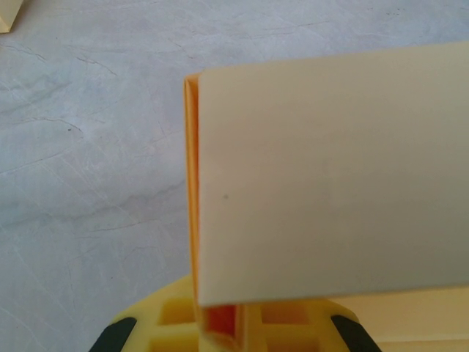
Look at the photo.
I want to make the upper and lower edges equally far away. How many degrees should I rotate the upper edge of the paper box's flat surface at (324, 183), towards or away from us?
Turn it towards us by 19°.
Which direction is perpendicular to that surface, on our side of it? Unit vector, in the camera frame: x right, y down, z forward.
x=-0.10, y=-0.35, z=-0.93
